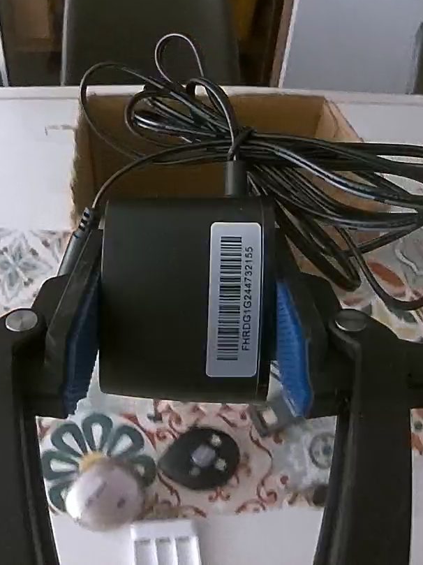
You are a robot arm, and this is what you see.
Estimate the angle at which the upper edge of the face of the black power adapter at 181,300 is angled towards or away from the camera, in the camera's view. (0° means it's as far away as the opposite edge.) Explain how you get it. Normal (right, down, forward): x=-0.06, y=0.04, z=-1.00
Result: 5 deg towards
